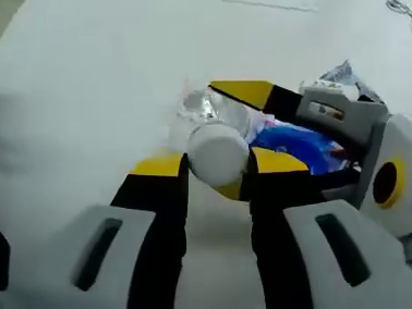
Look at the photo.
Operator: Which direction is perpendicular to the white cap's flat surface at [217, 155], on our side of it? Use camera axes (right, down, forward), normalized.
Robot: x=-0.14, y=0.02, z=-0.99
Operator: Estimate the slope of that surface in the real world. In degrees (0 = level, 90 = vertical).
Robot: 29°.
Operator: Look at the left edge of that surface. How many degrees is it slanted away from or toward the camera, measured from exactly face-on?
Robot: 5° away.
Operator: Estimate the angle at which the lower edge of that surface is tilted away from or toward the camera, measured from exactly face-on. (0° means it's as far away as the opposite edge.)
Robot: 1° away.
